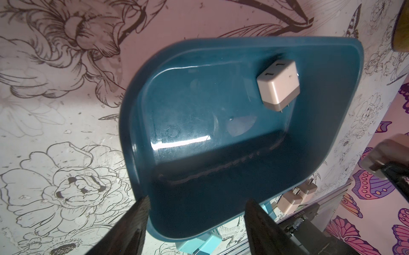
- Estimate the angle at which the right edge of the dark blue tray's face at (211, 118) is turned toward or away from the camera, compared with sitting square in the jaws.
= 23 degrees away
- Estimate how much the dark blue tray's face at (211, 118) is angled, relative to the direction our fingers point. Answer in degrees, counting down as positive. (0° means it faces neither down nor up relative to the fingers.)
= -3
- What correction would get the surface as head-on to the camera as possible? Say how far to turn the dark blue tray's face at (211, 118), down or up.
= turn it 22 degrees up
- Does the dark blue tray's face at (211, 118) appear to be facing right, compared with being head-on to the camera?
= yes
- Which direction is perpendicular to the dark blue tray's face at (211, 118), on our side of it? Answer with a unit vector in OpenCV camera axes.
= (0.43, 0.38, -0.82)
